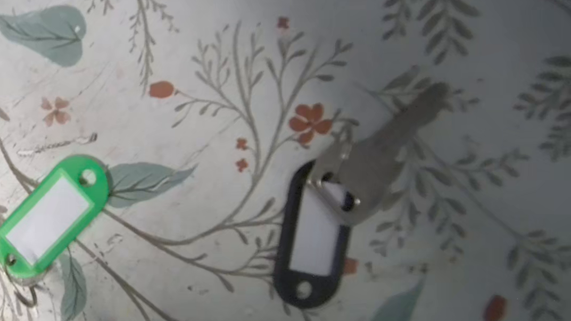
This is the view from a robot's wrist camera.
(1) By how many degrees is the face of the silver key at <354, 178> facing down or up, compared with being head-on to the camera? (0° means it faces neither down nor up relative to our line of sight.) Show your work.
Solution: Normal (right, down, forward): [0.46, -0.05, -0.89]
Result: 0 deg.
